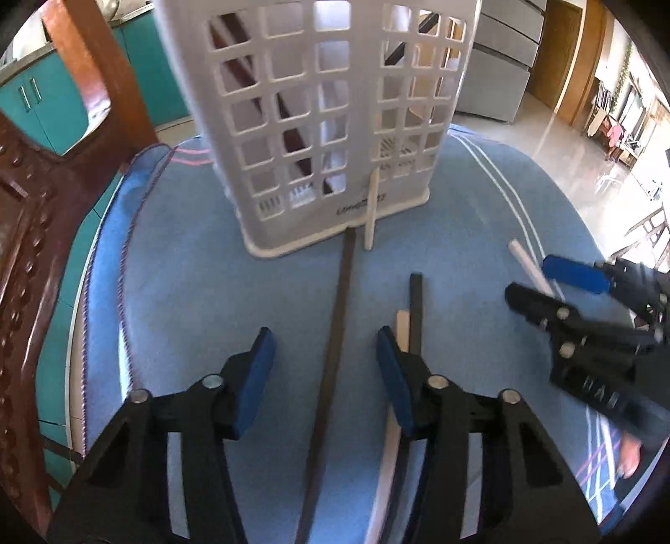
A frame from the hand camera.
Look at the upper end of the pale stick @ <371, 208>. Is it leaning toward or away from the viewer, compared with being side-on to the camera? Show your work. Ends: upper <375, 166>; lower <367, 250>
Axis, lower to upper (right, down, forward): x=0.06, y=-0.90, z=-0.43
Result: toward the viewer
